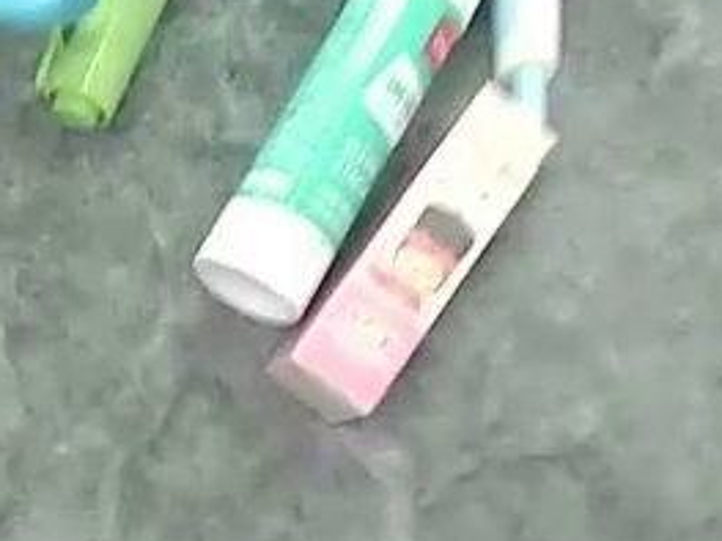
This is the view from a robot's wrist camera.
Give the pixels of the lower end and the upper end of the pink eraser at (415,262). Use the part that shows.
(312,407) and (526,106)
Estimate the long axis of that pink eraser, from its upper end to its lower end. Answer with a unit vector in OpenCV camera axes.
x=-0.53, y=0.77, z=-0.35
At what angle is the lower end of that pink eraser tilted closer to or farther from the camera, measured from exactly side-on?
22° closer
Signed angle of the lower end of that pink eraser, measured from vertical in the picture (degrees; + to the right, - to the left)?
-35
